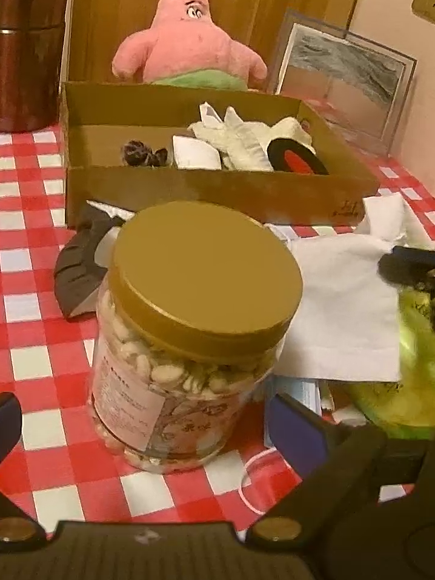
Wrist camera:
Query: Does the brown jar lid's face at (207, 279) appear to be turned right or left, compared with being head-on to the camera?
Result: Right.
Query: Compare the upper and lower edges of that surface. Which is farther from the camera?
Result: Upper.
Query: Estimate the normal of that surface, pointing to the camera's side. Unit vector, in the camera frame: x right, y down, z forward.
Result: [0.26, -0.68, -0.68]
